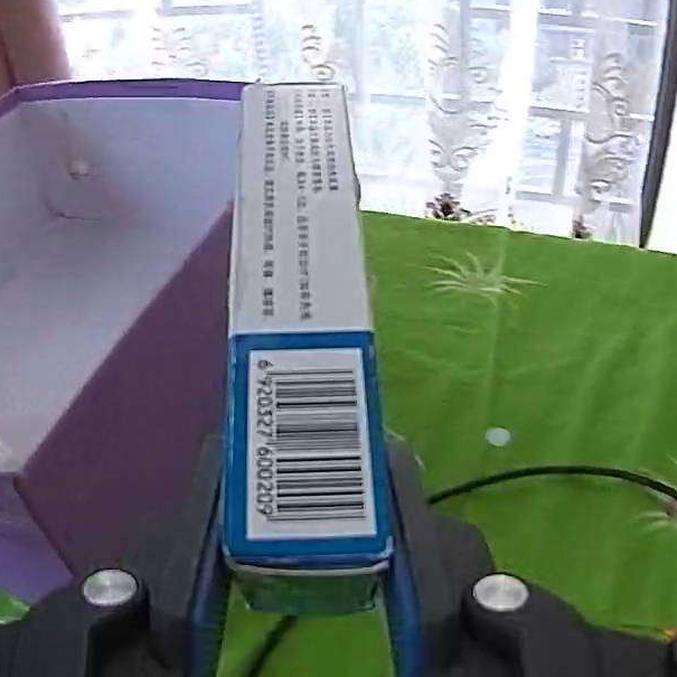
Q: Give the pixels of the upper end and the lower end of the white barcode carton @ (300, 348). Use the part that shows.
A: (295, 83) and (306, 612)
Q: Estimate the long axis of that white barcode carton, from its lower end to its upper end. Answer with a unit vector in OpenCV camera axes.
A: (-0.05, -0.81, 0.58)
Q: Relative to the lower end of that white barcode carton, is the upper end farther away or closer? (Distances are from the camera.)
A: Farther away.
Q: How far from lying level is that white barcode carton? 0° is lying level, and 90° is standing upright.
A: 12 degrees.
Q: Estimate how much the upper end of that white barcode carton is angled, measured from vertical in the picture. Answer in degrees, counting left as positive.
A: 1
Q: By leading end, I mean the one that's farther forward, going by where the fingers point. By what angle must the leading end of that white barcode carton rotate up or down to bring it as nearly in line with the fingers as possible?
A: Turn it 35 degrees down.
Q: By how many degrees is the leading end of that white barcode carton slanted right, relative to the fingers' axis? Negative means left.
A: -2
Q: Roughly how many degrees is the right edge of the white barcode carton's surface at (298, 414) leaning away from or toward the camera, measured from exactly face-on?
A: 4 degrees toward the camera.
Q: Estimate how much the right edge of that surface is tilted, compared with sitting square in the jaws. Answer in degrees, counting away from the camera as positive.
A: -3
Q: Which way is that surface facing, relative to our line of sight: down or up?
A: Up.
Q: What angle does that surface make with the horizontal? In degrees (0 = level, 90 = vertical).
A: 10 degrees.
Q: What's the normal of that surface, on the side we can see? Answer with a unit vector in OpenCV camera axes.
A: (-0.01, -0.60, -0.80)
